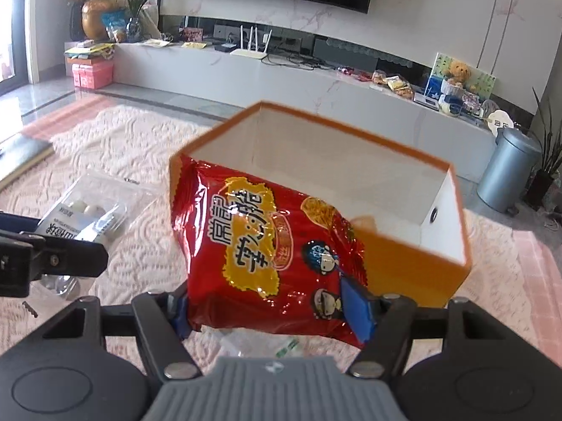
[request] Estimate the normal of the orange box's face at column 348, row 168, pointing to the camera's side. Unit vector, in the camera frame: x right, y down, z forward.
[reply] x=-0.36, y=0.53, z=-0.77
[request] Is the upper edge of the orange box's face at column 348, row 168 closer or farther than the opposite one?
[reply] closer
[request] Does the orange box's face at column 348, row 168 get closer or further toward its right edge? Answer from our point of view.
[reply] closer
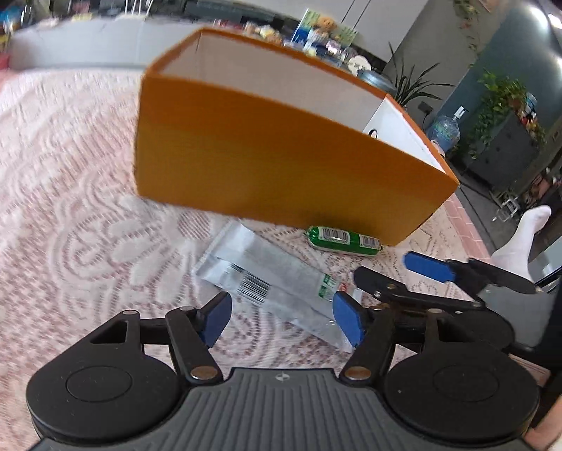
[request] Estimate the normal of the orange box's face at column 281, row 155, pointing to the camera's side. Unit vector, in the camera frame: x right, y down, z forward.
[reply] x=0.07, y=0.78, z=-0.62
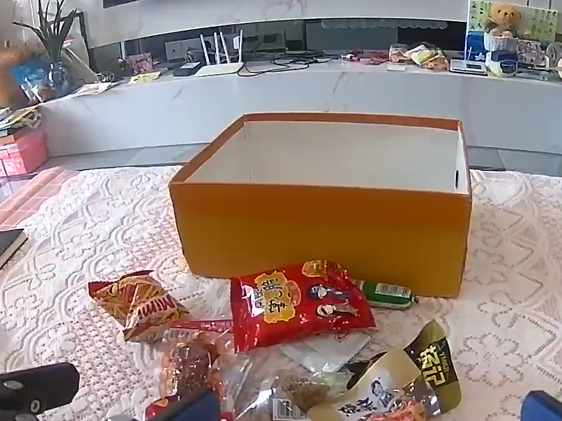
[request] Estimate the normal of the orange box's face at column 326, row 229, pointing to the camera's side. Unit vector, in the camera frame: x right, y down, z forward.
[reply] x=-0.29, y=0.49, z=-0.82
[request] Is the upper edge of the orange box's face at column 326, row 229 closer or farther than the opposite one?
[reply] closer
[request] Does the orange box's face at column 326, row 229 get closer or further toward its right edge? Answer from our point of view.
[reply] closer
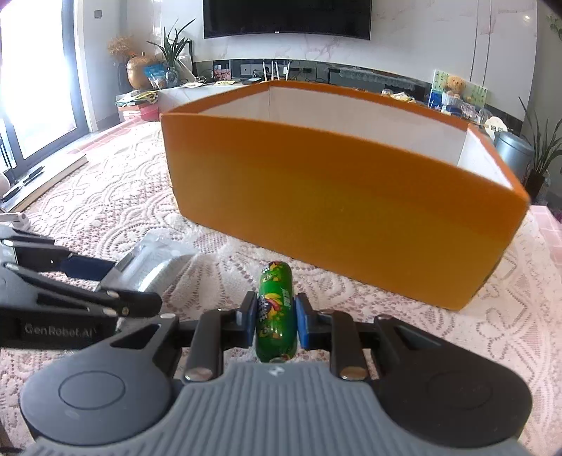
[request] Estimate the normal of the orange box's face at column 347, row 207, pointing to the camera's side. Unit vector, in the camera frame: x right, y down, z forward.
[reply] x=-0.43, y=0.57, z=-0.70
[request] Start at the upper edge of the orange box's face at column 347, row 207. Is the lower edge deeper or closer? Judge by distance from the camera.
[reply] deeper
